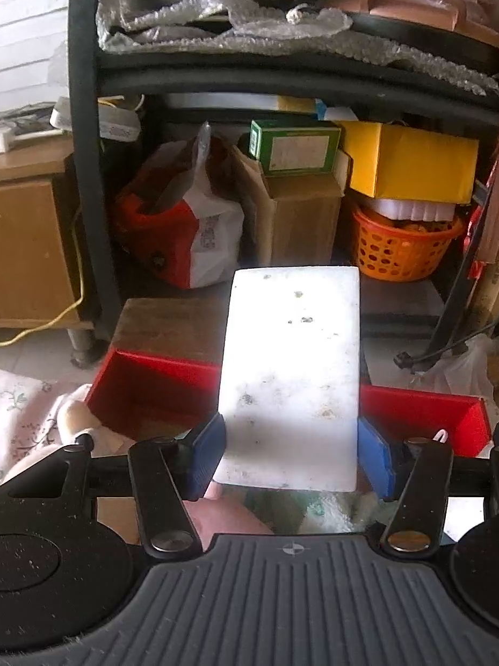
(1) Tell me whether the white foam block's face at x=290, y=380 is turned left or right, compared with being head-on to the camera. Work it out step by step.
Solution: Normal (right, down, forward): (-0.26, -0.33, -0.91)
Result: Left.
